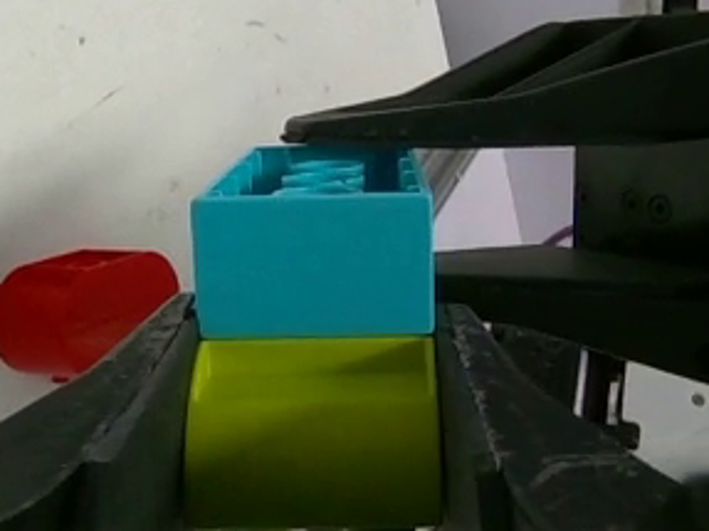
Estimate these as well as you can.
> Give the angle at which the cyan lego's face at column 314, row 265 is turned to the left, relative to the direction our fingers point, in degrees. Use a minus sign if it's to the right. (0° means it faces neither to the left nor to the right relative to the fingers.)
1
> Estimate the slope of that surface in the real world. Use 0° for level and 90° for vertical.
65°
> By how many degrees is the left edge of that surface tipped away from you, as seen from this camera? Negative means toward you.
4
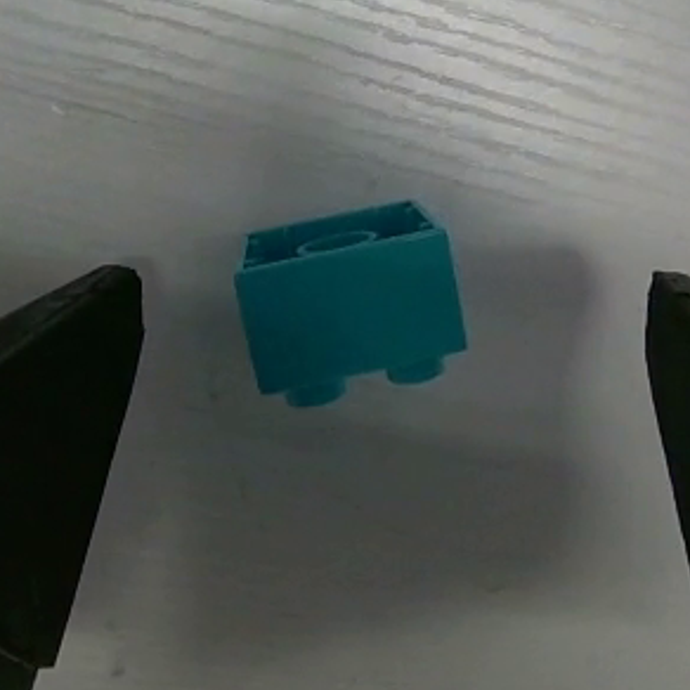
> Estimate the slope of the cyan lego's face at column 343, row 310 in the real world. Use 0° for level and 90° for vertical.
3°
